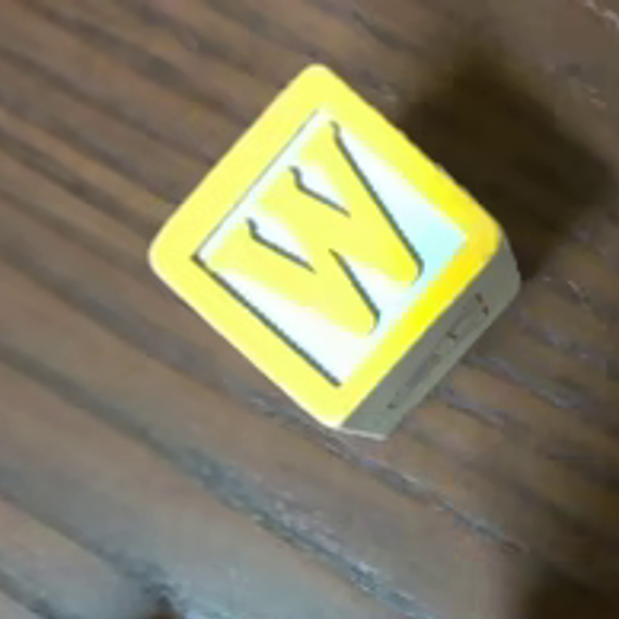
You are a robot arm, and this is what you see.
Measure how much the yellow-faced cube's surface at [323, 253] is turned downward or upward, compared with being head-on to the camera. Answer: 12 degrees up
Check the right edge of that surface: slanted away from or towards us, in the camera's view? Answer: towards
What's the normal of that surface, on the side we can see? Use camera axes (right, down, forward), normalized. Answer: x=-0.25, y=-0.15, z=-0.96
